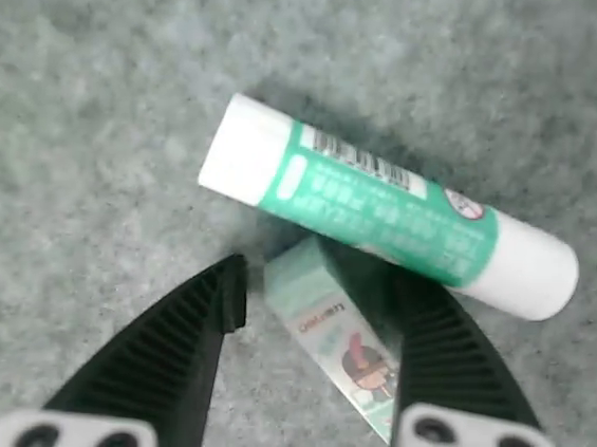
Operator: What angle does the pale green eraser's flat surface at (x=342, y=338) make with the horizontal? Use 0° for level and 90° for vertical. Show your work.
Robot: Normal (right, down, forward): [0.00, 0.37, -0.93]
Up: [0.04, 0.40, -0.92]
Result: 3°.
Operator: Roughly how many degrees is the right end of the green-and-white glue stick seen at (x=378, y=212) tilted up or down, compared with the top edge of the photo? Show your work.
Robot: Ends: right (x=570, y=298); left (x=213, y=139)
Result: Down by 24°.
